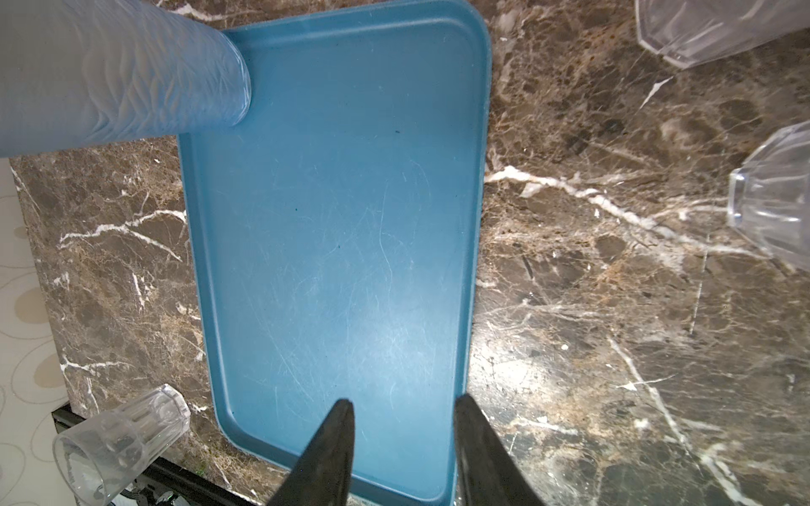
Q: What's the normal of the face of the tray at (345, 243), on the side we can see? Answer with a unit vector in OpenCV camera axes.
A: x=-0.31, y=0.22, z=-0.93
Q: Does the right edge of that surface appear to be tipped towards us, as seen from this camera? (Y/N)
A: Y
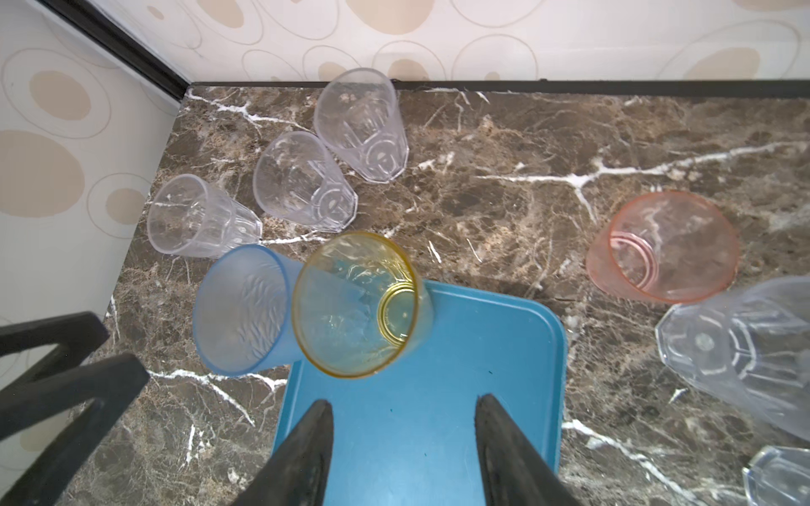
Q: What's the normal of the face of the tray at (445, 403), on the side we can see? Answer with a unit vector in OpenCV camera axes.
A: x=-0.25, y=-0.21, z=-0.95
